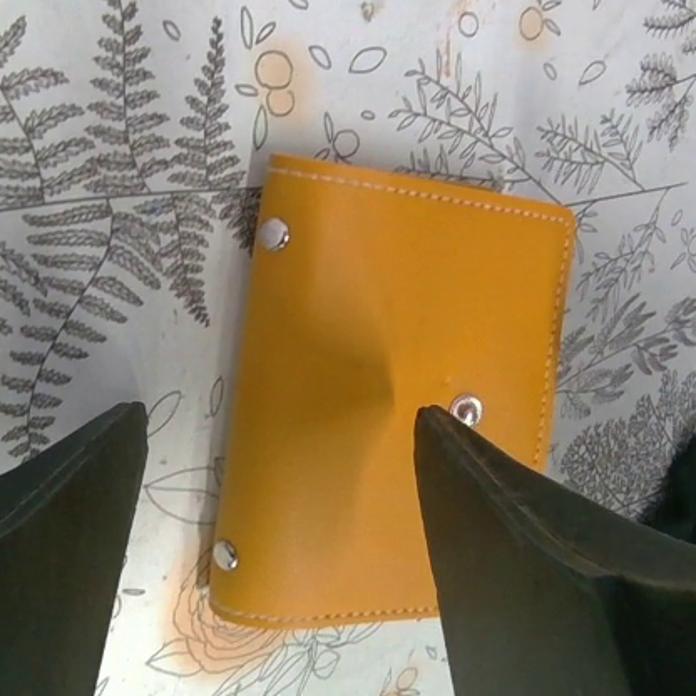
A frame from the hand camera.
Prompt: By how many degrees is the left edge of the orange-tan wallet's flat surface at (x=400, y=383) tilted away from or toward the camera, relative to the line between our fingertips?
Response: 24 degrees toward.

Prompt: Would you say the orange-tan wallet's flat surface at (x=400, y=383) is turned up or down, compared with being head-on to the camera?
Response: Down.

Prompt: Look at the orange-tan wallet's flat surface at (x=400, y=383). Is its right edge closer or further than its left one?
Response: Further.

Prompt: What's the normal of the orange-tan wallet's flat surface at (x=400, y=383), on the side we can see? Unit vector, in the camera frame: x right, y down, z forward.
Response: (0.48, 0.25, -0.84)

